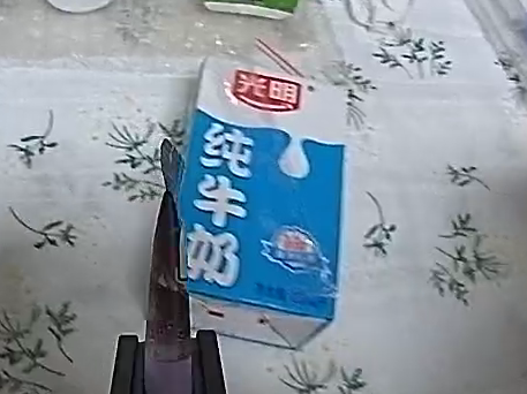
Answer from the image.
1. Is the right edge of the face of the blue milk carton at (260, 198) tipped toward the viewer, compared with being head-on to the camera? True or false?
false
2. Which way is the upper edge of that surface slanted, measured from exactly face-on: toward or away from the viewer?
away
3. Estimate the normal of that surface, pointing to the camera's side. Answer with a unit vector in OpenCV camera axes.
(0.29, -0.47, -0.83)
